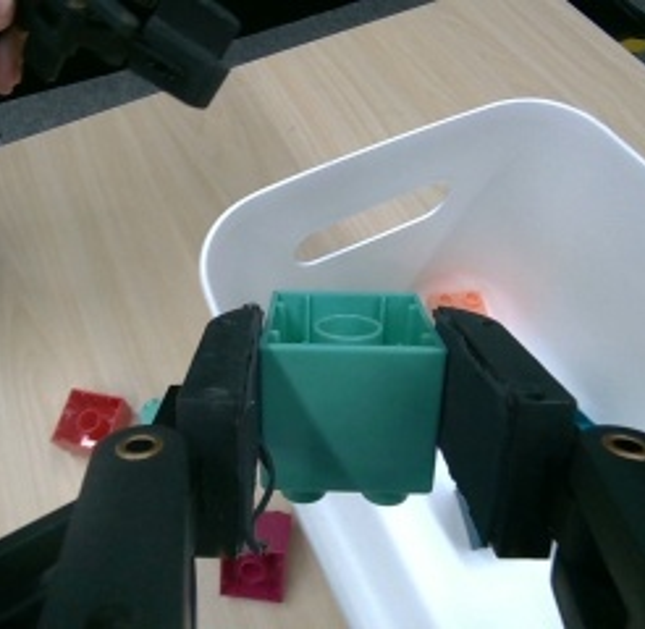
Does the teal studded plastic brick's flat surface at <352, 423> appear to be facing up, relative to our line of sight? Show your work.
Normal (right, down, forward): x=-0.11, y=0.30, z=-0.95
Result: nope

